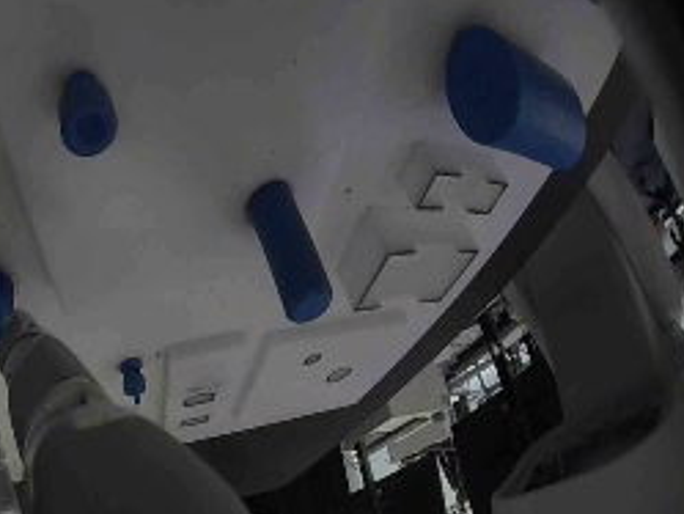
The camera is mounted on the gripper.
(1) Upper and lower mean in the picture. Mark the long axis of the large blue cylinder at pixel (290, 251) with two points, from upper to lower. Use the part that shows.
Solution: (262, 186) and (315, 318)
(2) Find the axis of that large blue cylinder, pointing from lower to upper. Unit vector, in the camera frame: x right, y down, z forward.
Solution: x=-0.42, y=-0.80, z=0.42
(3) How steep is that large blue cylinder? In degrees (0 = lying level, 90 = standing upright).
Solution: 88 deg.
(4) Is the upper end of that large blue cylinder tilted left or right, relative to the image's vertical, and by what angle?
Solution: 22 deg left.
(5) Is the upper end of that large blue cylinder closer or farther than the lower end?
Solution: Farther.
